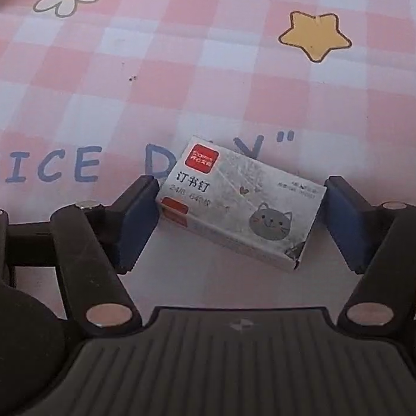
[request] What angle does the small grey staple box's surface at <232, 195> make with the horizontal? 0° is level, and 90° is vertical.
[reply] 12 deg
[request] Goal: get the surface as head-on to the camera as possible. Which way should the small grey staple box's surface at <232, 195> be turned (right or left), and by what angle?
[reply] Turn it right by 2 deg
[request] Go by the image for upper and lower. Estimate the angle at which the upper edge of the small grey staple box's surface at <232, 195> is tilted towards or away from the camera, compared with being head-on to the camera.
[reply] Away from the camera by 11 deg
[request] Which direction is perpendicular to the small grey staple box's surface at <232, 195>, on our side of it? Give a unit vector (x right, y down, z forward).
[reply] x=-0.09, y=-0.16, z=-0.98
